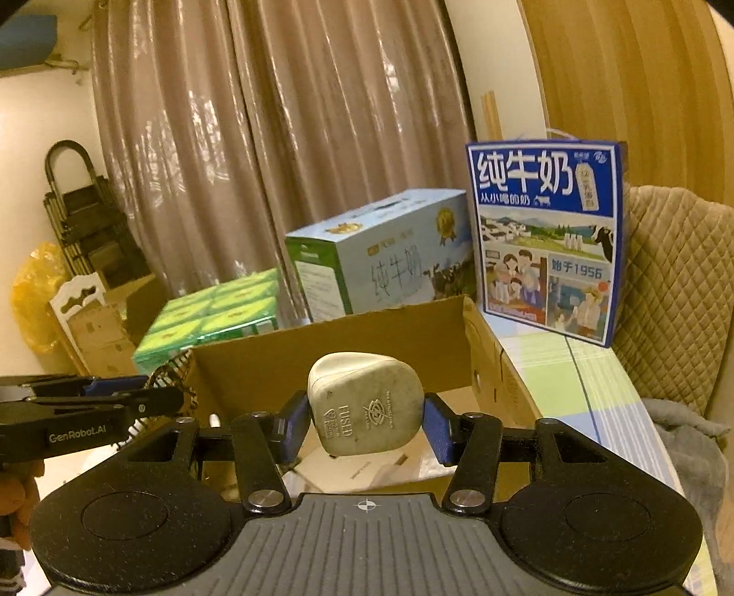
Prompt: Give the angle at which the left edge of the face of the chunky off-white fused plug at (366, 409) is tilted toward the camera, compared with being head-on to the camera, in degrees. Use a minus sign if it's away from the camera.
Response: 8

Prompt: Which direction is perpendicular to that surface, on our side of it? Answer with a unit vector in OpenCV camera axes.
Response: x=0.13, y=0.03, z=-0.99

